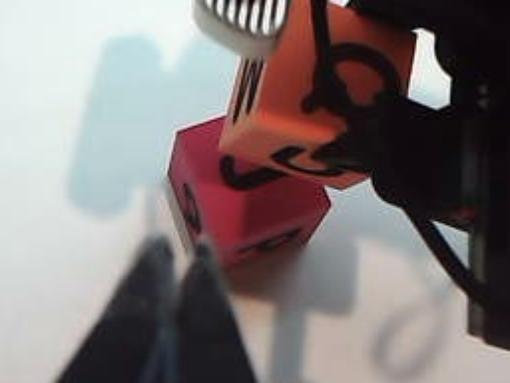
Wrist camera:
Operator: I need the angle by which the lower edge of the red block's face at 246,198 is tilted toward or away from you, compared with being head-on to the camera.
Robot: 16 degrees toward me
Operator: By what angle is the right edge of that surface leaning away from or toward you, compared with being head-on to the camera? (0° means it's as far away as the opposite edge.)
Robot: 12 degrees away from me
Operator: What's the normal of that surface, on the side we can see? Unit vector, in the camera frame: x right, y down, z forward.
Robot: [0.20, -0.28, -0.94]
